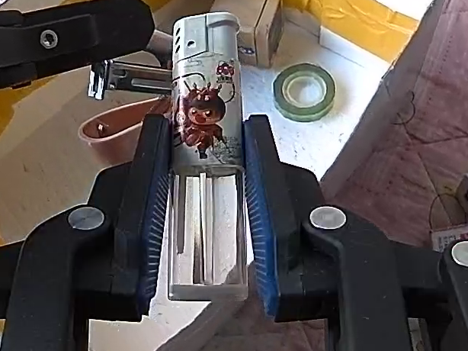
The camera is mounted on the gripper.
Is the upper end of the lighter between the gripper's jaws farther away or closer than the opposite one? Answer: farther away
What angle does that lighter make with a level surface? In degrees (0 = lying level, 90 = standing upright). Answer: 4°
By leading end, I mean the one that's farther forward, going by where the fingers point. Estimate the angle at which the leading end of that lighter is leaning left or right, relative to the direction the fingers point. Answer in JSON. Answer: {"direction": "left", "degrees": 1}
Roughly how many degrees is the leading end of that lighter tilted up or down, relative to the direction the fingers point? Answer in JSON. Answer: {"direction": "up", "degrees": 36}
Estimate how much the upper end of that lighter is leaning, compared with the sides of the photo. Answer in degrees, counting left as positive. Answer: 1
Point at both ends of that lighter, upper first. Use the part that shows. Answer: (205,12) and (210,300)
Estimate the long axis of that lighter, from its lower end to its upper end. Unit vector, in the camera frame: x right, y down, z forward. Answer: x=-0.04, y=-0.95, z=0.31
